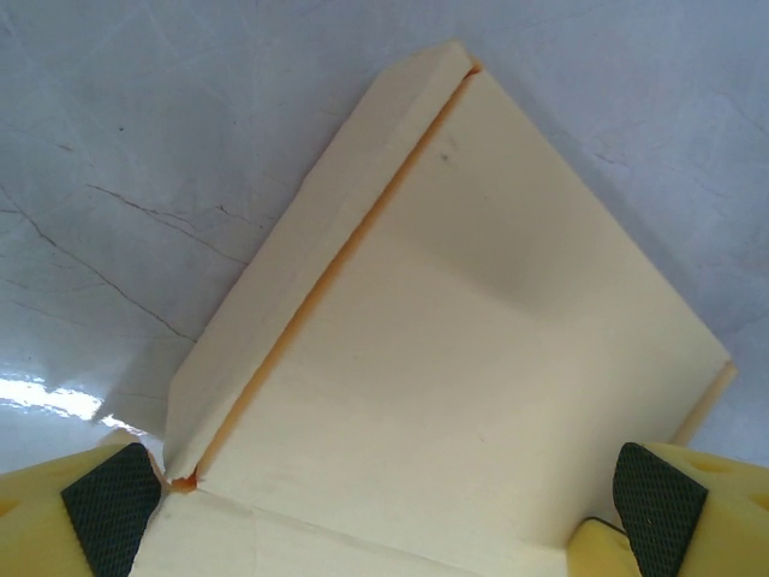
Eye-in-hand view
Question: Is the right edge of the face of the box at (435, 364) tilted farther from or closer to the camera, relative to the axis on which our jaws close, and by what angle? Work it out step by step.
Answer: Normal (right, down, forward): x=0.41, y=0.28, z=-0.87
Line between the fingertips: x=1.00, y=-0.01, z=0.01
Result: Farther by 23°.

